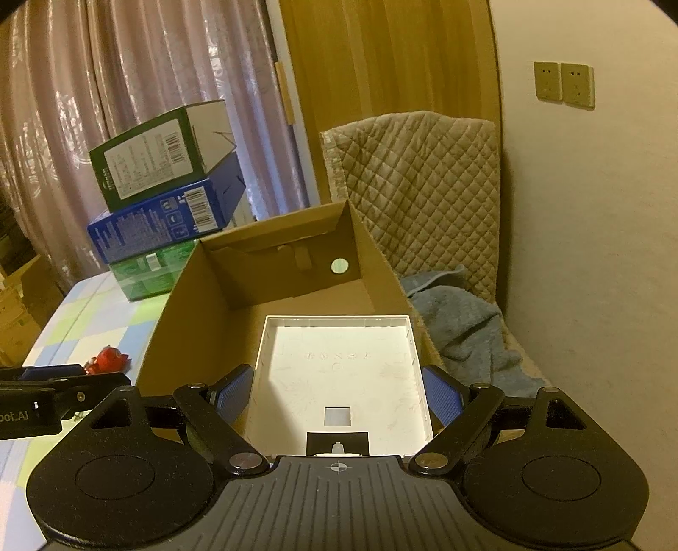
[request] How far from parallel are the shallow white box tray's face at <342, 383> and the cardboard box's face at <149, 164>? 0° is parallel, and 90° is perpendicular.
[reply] 84 degrees
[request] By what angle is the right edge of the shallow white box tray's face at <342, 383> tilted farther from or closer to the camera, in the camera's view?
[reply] farther by 1 degree
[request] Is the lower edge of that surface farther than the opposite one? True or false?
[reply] false
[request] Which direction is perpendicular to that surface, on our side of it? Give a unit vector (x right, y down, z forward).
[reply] (0.01, -0.77, -0.64)
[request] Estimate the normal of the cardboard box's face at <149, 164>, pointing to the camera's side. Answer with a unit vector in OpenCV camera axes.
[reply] (0.11, 0.55, -0.83)
